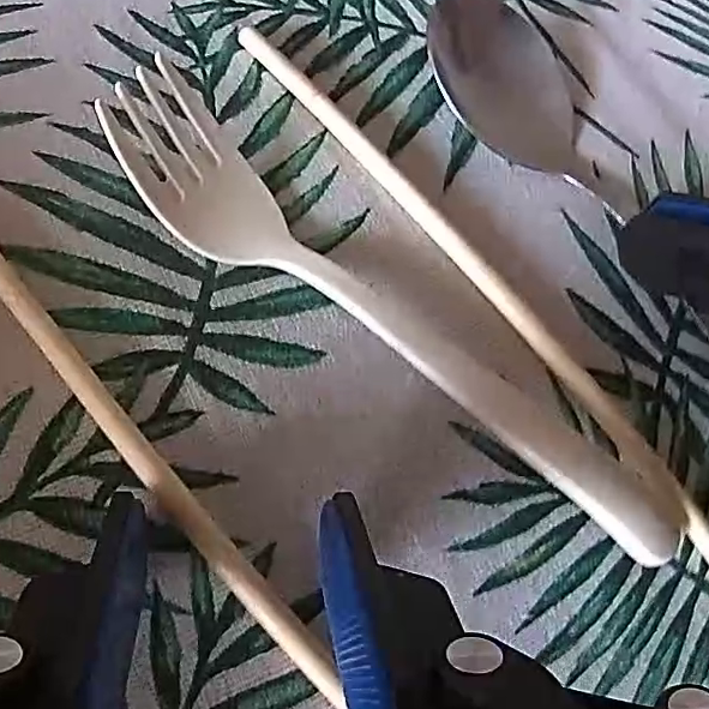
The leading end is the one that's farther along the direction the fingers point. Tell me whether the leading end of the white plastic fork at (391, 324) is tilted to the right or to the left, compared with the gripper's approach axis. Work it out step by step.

Ends: left (90, 111); right (679, 549)
Axis, right to left (right, down, forward): (-0.79, -0.60, 0.11)
Fingers: (-0.16, -0.29, 0.94)
Result: left

